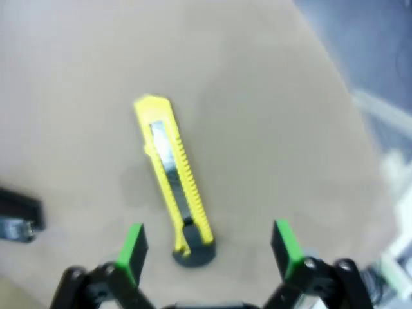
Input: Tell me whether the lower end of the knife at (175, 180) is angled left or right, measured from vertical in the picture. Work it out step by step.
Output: Ends: lower (203, 265); upper (151, 93)
Result: Right
